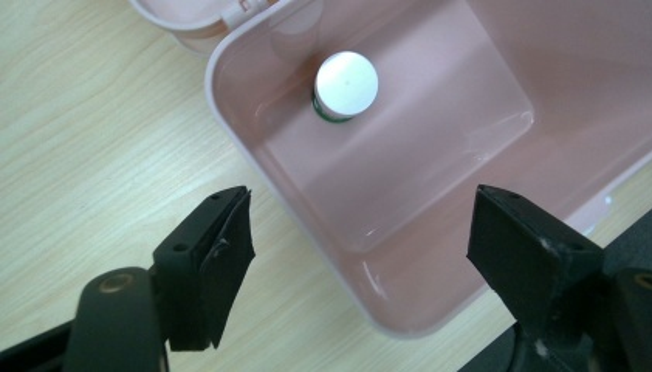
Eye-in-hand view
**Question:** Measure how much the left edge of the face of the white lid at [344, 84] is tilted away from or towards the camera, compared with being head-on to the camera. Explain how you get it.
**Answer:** Normal (right, down, forward): [0.07, 0.03, -1.00]
Result: towards by 7 degrees

